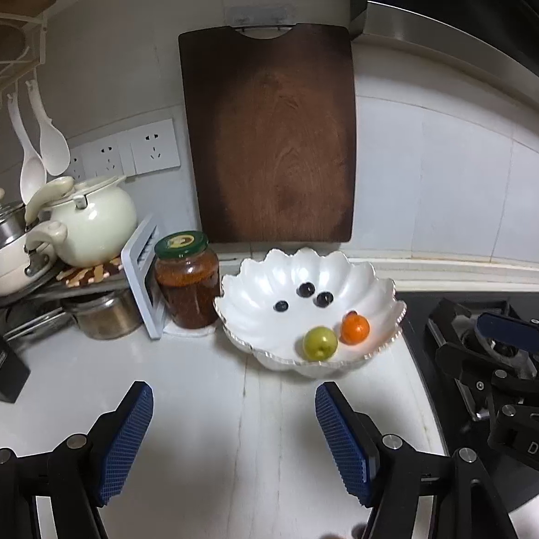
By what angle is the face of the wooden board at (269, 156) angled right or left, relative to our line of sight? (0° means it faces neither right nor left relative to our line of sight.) 0 degrees
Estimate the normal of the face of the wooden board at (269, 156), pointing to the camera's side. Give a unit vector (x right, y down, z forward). x=-0.01, y=0.49, z=-0.87
